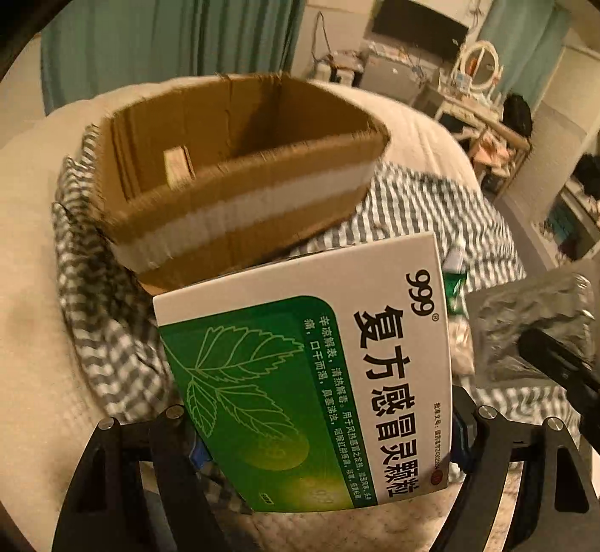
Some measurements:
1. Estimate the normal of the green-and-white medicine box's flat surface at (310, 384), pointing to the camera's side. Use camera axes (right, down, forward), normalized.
x=-0.13, y=0.08, z=-0.99
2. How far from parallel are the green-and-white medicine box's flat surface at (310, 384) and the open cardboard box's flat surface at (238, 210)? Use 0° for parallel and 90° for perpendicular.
68°
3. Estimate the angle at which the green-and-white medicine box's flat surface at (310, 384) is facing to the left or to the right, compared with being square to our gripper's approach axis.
left by 2°
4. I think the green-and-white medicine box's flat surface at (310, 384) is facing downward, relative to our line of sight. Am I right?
yes
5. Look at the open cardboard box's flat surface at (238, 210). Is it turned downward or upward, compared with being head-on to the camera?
down
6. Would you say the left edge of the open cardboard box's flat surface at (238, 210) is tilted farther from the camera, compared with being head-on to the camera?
no
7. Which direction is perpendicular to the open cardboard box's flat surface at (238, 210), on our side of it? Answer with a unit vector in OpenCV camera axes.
x=0.61, y=0.67, z=-0.41
